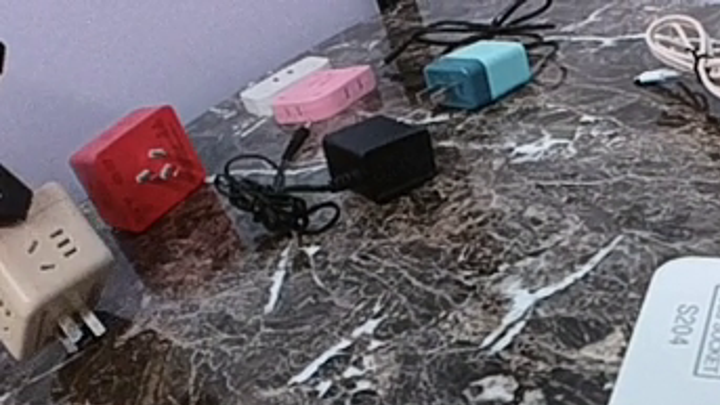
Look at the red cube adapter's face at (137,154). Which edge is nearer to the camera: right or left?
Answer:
The left edge
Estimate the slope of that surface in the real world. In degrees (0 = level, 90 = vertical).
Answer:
88 degrees
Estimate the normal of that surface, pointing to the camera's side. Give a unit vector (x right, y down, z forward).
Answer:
[0.61, 0.08, -0.78]
